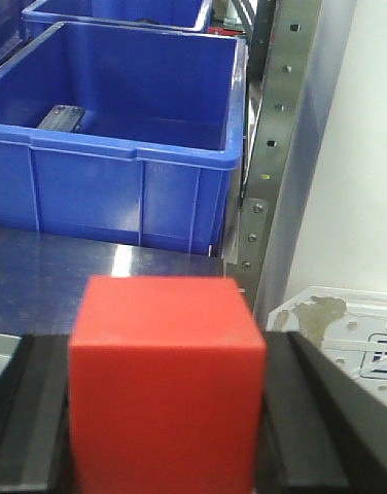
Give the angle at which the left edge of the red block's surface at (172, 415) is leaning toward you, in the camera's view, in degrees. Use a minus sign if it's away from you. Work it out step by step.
Normal (right, down, forward): (0.14, 0.42, -0.90)
Result: 7
